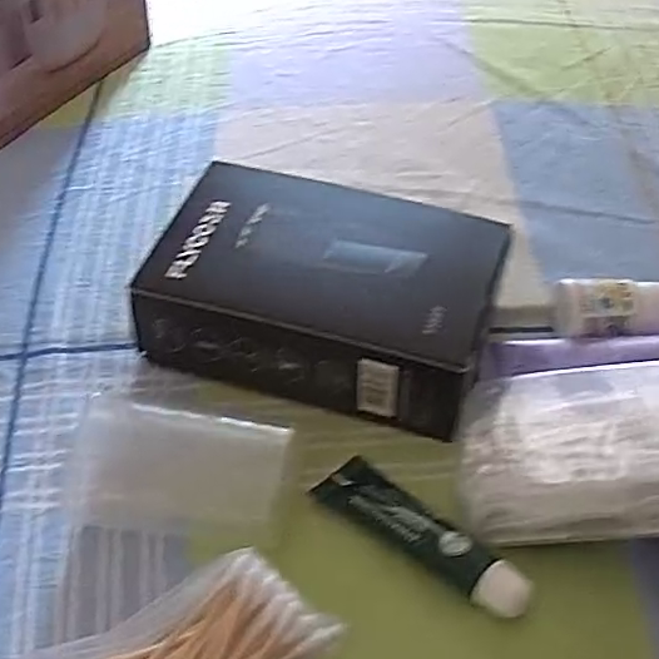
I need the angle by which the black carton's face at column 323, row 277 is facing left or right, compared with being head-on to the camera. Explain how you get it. Normal (right, down, forward): x=-0.01, y=-0.67, z=-0.75
Result: Left by 1 degree
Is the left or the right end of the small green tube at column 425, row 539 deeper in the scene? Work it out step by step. Ends: right column 525, row 611; left column 325, row 467
Axis, left to right (right, down, forward): x=0.69, y=0.41, z=-0.60
Result: Left
